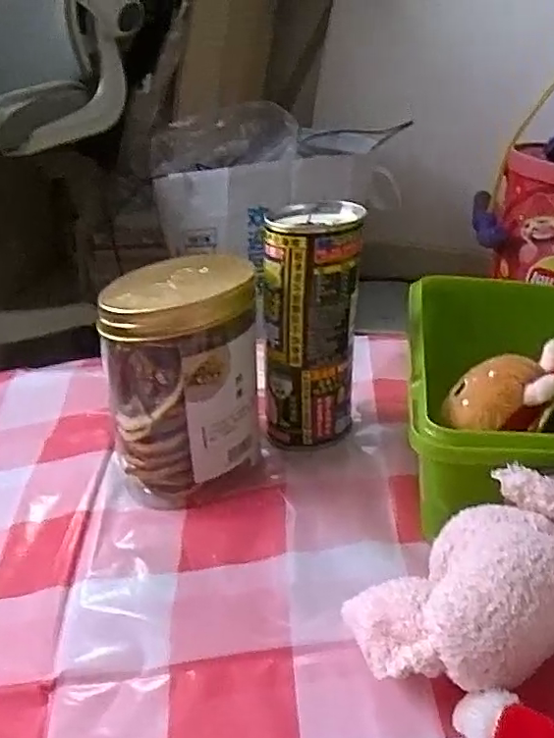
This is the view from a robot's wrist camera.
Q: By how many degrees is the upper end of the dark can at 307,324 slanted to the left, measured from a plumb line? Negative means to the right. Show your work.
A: Ends: upper 312,202; lower 310,446
Axis, lower to upper (right, down, forward): (-0.08, -0.90, -0.42)
Up: (-0.06, -0.89, -0.45)
Result: 1
